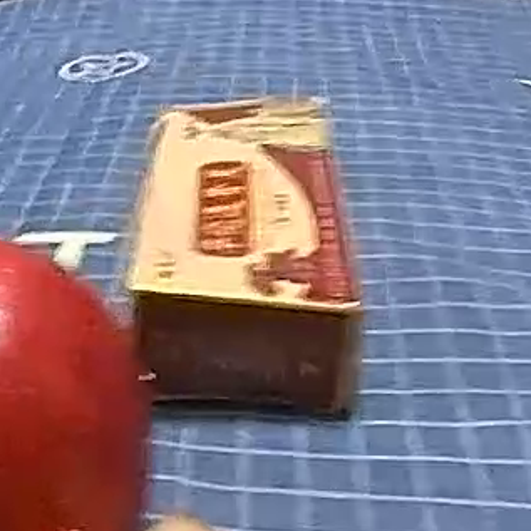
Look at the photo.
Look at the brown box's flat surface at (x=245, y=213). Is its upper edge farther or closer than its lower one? farther
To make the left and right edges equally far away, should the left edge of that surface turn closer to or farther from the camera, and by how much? turn it 5 degrees closer to the camera
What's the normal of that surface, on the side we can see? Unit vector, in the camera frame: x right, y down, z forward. [-0.03, -0.88, -0.48]
